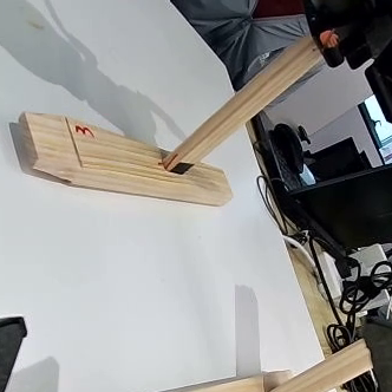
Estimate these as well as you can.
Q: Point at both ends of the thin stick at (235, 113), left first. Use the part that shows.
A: (167, 171) and (316, 44)
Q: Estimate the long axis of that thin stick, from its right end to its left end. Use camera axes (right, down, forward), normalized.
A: x=-0.76, y=0.55, z=0.36
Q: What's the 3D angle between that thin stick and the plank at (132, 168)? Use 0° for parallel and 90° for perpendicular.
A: 89°
